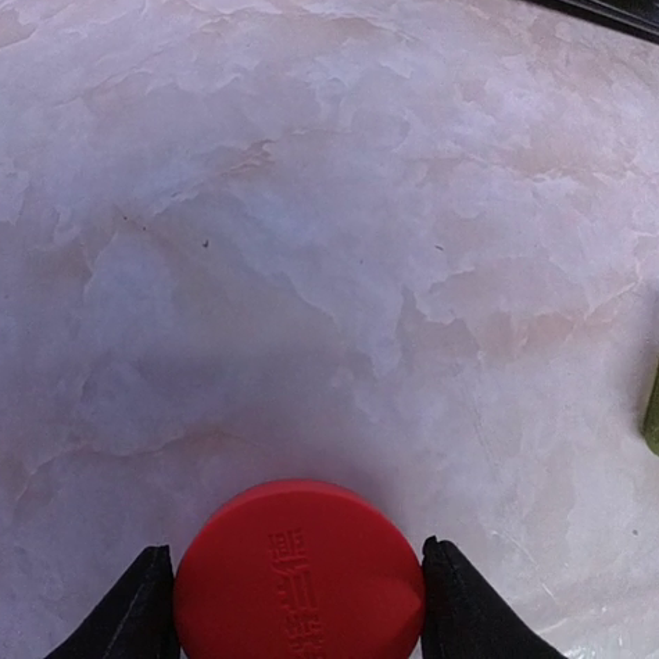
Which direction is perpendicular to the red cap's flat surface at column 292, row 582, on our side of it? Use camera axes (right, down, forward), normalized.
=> x=0.10, y=-0.31, z=-0.94
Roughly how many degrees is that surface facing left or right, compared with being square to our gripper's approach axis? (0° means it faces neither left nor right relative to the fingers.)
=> Right by 3°
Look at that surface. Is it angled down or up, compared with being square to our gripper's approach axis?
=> Up
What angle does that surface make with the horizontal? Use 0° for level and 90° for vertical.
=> 7°
